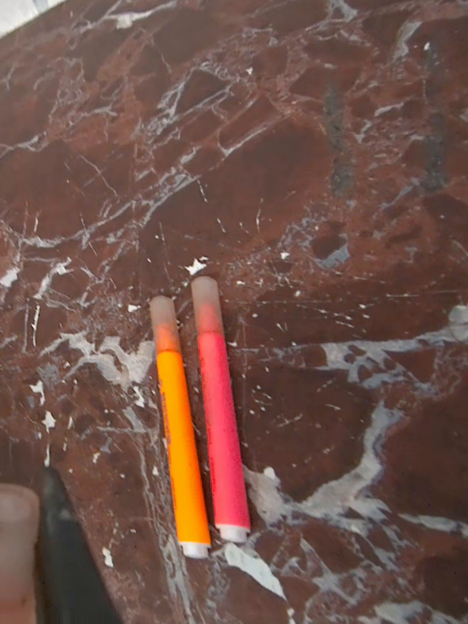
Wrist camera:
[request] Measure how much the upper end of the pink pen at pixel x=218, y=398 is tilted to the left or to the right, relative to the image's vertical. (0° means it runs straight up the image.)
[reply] 6 degrees to the left
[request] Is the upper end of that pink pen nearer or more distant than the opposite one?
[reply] more distant
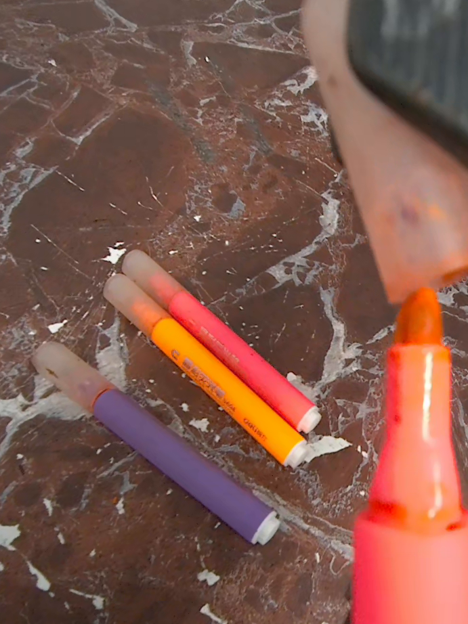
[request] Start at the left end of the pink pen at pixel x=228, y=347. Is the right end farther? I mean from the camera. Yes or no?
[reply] no
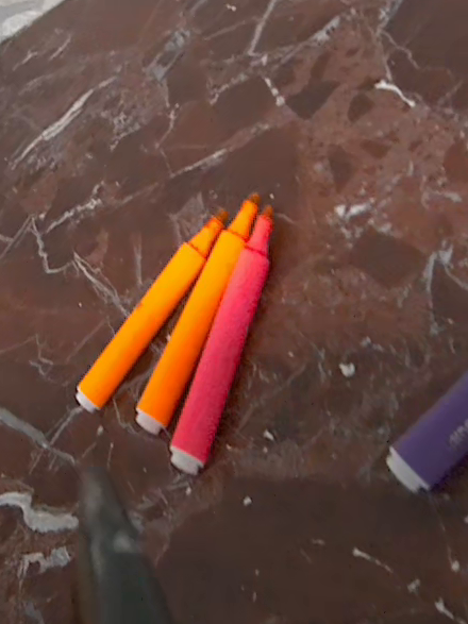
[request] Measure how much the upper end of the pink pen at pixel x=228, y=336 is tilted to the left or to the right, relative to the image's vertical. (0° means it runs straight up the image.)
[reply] 19 degrees to the right
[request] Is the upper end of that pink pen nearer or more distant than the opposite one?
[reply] more distant
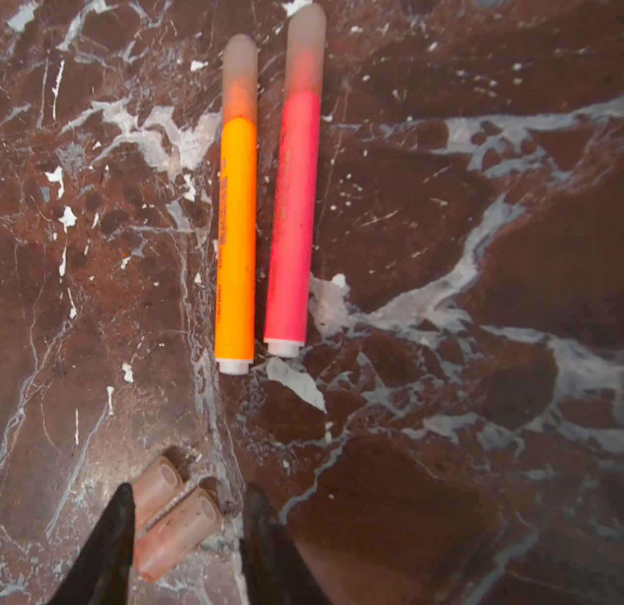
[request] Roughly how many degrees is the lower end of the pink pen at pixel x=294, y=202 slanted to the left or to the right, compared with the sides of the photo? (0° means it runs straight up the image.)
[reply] 4 degrees to the left
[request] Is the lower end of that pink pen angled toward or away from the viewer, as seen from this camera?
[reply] toward the viewer
